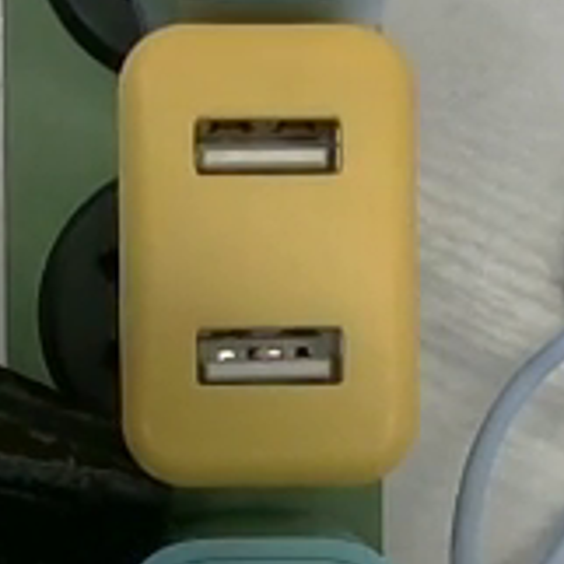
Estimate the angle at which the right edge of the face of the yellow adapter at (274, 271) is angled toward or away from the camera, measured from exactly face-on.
Away from the camera by 1 degree
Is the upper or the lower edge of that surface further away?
The upper edge
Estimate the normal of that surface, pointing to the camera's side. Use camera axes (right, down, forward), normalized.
(0.02, -0.14, -0.99)
